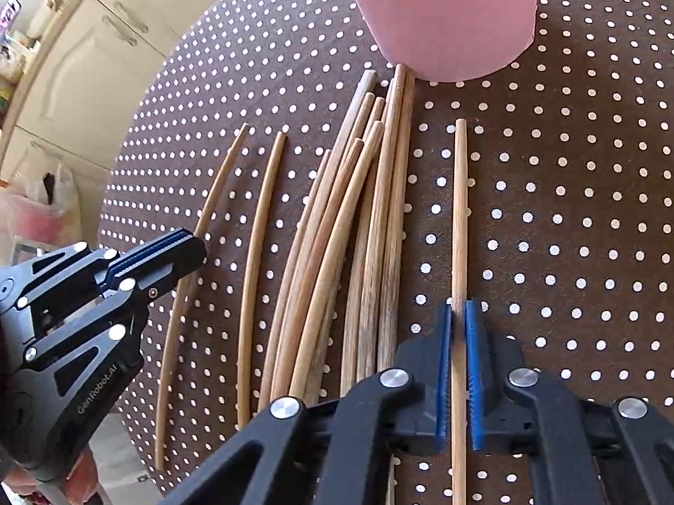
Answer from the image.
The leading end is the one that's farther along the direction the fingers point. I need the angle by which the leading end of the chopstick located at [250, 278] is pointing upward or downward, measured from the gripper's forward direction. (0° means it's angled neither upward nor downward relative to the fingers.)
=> 63 degrees up
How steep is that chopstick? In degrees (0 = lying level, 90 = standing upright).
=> 1 degree
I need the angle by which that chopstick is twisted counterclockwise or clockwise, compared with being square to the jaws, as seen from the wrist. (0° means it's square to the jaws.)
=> 6 degrees CW
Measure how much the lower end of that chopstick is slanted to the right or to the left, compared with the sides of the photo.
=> 7 degrees left
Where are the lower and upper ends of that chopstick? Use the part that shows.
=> [244, 427] and [281, 131]
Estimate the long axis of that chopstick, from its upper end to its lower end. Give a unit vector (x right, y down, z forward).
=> [-0.15, 0.99, -0.08]
